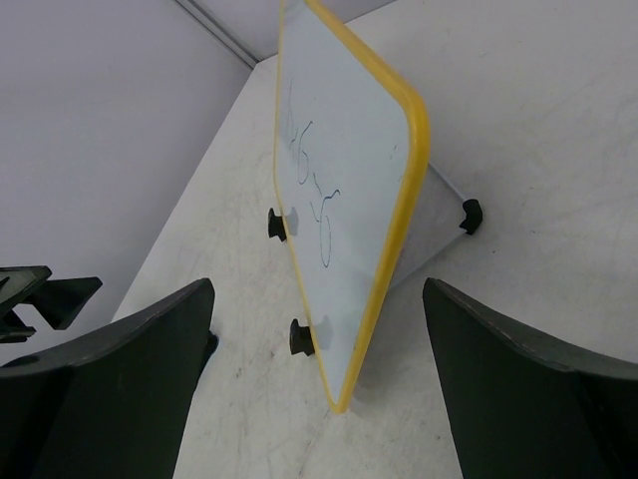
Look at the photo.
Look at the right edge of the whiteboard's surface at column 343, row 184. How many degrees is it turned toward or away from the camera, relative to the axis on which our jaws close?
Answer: 76 degrees toward
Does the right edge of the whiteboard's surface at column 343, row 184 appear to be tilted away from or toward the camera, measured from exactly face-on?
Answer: Toward
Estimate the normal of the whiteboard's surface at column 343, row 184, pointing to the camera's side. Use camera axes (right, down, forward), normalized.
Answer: x=-0.97, y=0.06, z=-0.23
